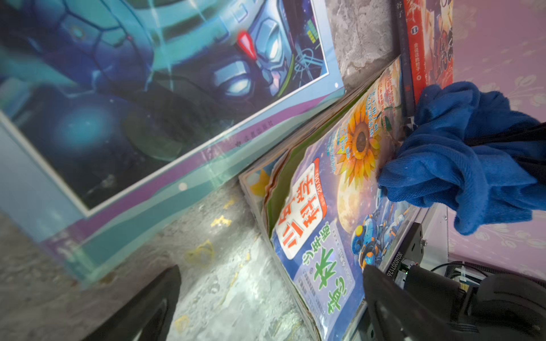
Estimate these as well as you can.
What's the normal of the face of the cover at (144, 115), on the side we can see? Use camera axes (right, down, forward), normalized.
[0.62, 0.15, -0.77]
